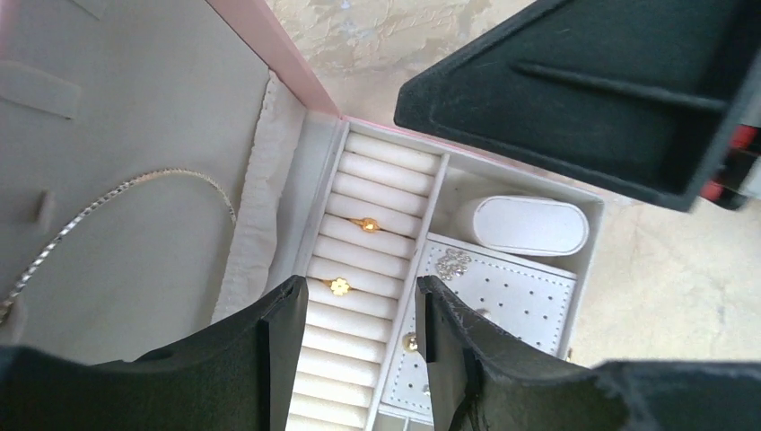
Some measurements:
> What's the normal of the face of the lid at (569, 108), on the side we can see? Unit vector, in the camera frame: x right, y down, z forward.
(-0.32, 0.28, -0.91)
